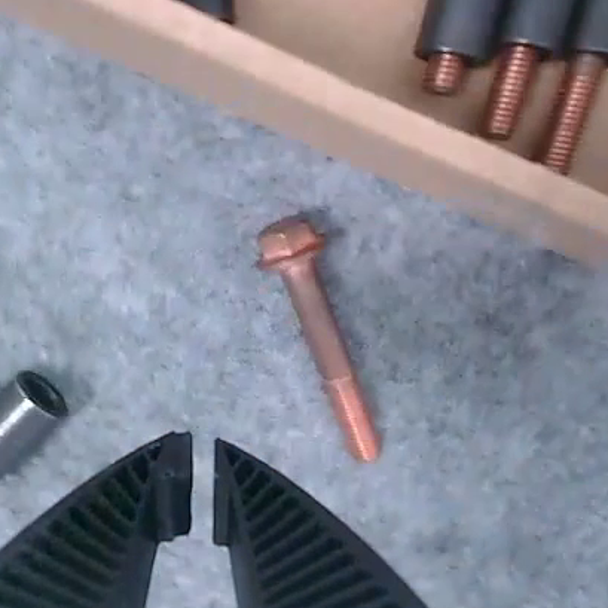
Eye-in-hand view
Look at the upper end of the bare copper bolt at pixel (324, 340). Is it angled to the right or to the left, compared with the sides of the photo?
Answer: left
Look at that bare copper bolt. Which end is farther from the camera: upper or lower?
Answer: lower
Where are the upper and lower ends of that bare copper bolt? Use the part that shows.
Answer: (278, 220) and (371, 461)
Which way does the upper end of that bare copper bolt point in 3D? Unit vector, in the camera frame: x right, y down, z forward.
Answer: x=-0.34, y=-0.87, z=-0.34
